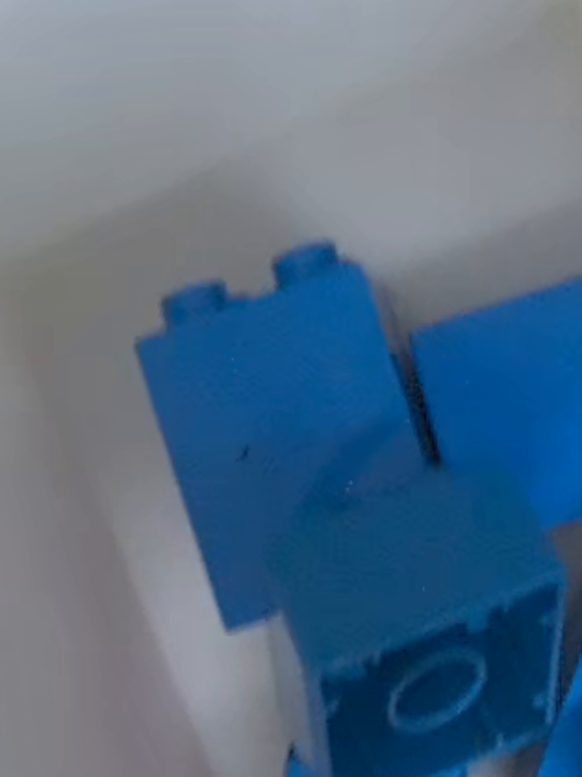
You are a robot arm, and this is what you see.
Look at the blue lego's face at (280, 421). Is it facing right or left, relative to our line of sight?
Left
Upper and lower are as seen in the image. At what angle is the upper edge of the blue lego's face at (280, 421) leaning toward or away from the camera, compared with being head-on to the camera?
Away from the camera by 1 deg
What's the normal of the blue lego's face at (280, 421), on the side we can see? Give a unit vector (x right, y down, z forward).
[-0.19, -0.05, -0.98]
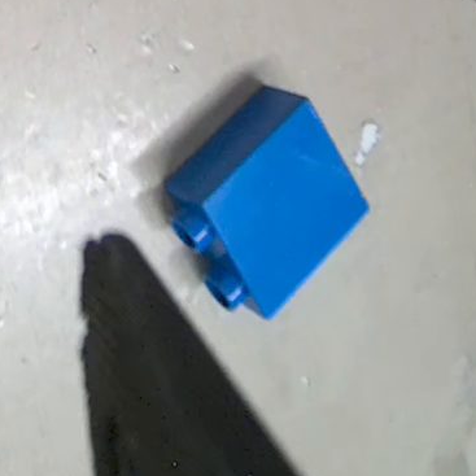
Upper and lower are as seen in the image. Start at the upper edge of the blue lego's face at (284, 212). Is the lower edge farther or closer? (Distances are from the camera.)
Farther
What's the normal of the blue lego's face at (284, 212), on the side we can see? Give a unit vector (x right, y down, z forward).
[0.59, 0.27, -0.76]
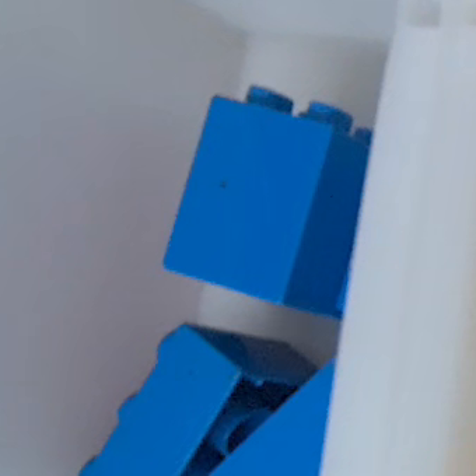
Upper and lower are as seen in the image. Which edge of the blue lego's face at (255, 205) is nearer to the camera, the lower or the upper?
The lower edge
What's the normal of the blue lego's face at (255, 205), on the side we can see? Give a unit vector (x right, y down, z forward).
[-0.63, -0.21, -0.75]
